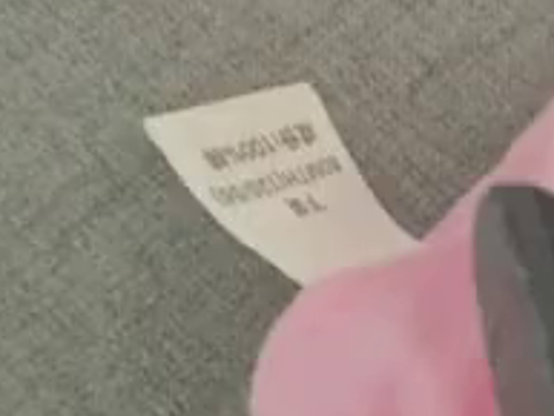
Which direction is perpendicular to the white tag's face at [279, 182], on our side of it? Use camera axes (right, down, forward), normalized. [0.11, -0.38, -0.92]
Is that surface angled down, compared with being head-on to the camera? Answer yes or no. no
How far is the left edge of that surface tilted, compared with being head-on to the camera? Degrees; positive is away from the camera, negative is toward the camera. -7
